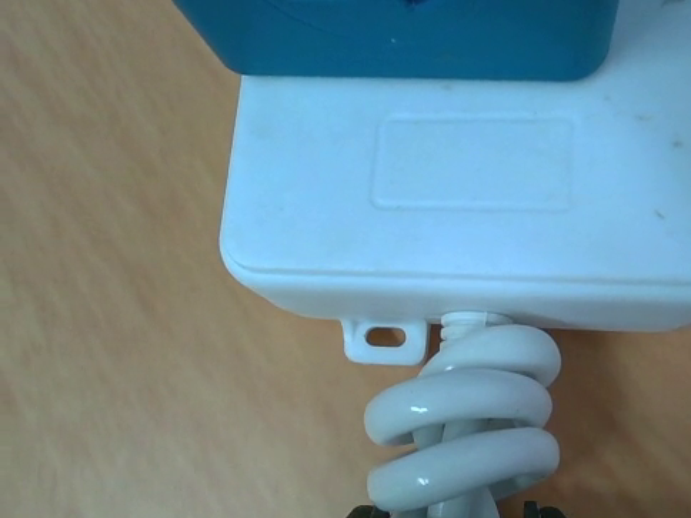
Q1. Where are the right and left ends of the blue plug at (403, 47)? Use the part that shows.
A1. (613, 47) and (184, 49)

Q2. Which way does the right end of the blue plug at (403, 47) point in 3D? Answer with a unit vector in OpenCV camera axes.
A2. x=0.94, y=0.04, z=-0.34

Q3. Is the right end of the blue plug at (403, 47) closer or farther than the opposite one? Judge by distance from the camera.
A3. Closer

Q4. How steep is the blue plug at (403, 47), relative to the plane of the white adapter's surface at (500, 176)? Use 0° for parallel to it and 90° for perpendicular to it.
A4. 1°

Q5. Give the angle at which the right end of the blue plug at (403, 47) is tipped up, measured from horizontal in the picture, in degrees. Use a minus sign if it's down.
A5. 0

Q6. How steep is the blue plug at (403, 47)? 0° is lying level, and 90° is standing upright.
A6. 1°

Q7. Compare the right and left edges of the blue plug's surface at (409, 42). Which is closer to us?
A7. Right

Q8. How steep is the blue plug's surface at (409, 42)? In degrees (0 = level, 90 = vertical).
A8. 89°

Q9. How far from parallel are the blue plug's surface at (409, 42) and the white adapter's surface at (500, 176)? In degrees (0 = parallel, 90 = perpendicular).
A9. 88°

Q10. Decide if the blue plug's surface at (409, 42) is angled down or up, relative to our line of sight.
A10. Down

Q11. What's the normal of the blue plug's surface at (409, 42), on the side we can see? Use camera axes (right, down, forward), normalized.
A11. x=-0.13, y=0.96, z=-0.26

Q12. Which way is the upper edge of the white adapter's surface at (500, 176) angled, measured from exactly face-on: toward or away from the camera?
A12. Away

